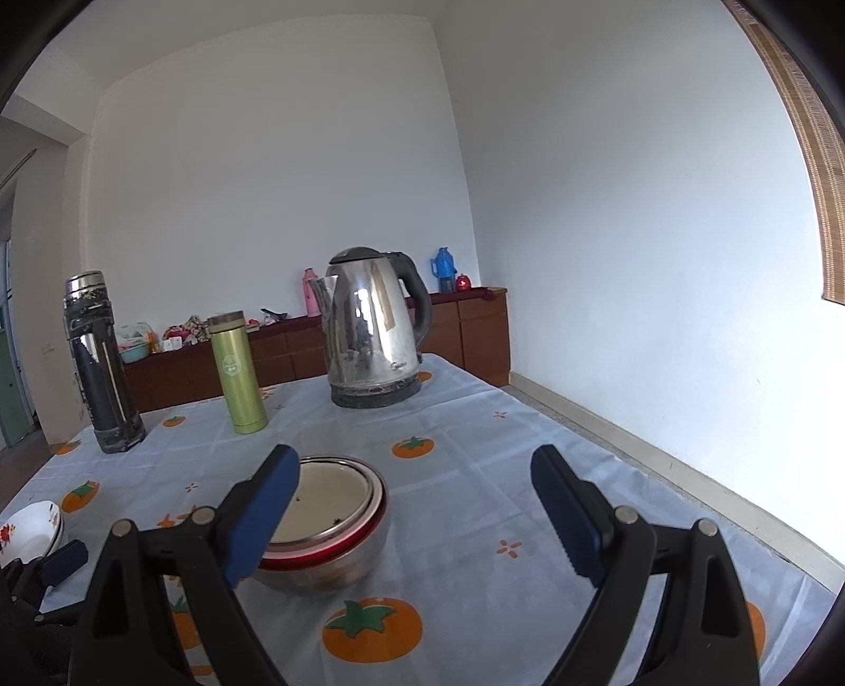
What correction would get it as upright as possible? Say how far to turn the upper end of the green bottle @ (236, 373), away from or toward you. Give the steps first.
Ends: upper (223, 313); lower (253, 432)
Axis, lower to upper (right, down, forward): (-0.12, -0.97, -0.20)
Up: (-0.11, -0.97, -0.23)
Result: turn it toward me by 1 degree

